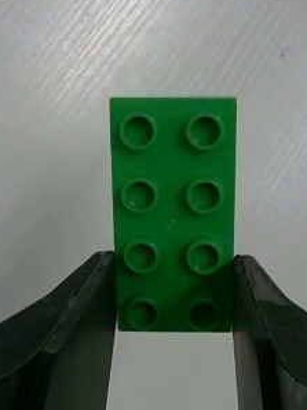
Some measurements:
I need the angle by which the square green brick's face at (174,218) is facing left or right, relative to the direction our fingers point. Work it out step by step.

Normal (right, down, forward): x=-0.06, y=0.17, z=-0.98
Fingers: x=0.05, y=-0.77, z=0.63
Result: Right by 1°.

